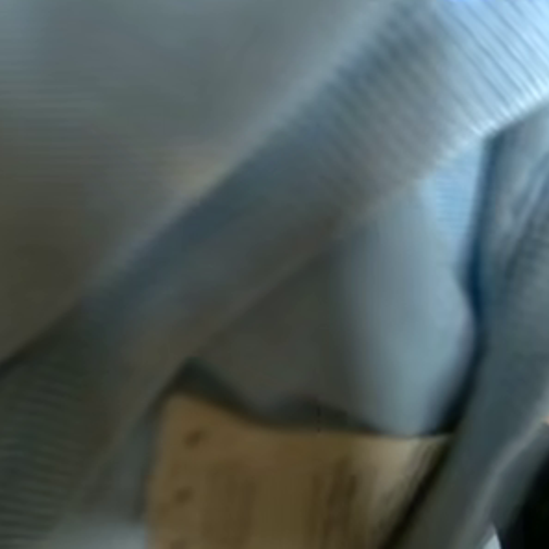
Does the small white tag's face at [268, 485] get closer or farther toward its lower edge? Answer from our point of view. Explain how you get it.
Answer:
Normal (right, down, forward): x=0.14, y=0.07, z=-0.99
Result: Farther
